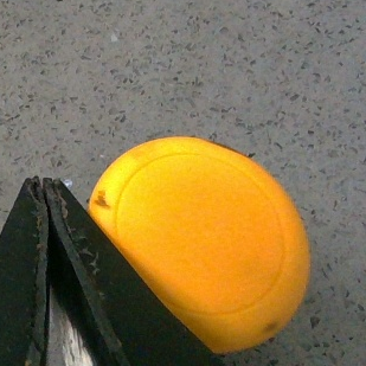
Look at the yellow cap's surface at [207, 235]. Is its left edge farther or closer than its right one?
Closer
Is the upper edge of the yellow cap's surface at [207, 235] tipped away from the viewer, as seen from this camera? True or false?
True
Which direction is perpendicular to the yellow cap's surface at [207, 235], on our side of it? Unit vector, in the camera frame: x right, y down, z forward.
[0.20, -0.37, -0.91]
